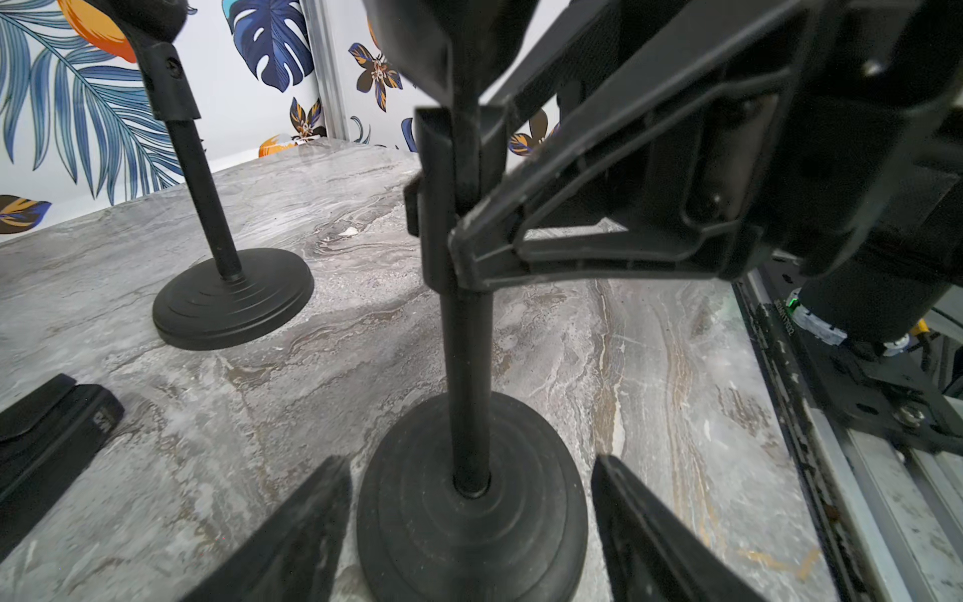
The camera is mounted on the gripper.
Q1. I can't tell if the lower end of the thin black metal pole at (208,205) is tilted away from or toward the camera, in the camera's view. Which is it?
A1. Away.

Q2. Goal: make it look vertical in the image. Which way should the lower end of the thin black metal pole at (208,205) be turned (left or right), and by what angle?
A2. Turn it left by 19°.

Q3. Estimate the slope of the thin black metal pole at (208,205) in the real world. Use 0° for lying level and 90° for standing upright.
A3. 84°.

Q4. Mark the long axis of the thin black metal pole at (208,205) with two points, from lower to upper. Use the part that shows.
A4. (233,280) and (180,120)

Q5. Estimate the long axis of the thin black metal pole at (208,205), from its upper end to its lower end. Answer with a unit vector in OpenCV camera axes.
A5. x=-0.04, y=0.85, z=0.52

